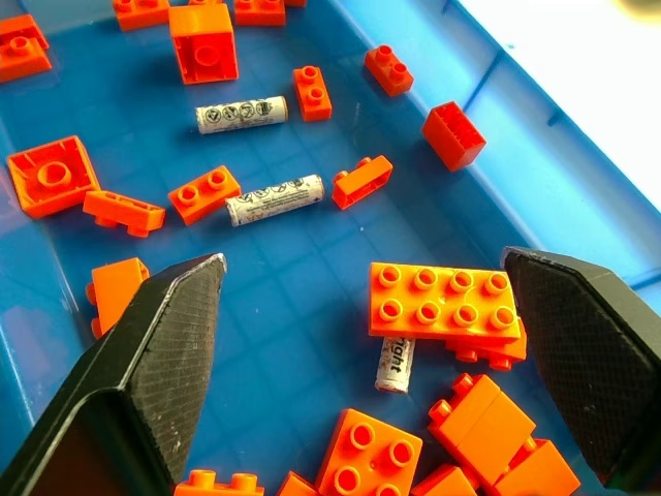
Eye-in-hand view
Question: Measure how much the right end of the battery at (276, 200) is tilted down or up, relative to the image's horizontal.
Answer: up by 17 deg

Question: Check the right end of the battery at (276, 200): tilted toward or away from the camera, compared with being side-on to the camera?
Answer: away from the camera

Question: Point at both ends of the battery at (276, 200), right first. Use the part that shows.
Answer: (323, 186) and (229, 214)

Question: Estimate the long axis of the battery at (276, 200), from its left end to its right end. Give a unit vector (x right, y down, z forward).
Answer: (0.91, -0.31, 0.26)

